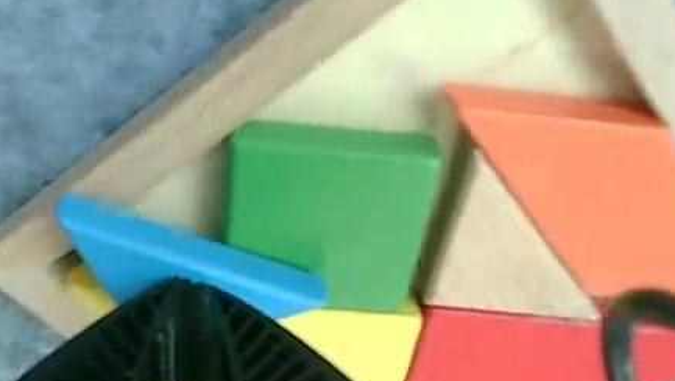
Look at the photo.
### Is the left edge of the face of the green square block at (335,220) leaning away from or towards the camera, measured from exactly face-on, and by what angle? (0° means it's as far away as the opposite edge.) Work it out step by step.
Normal (right, down, forward): [0.10, 0.57, -0.81]
Result: Towards the camera by 7°

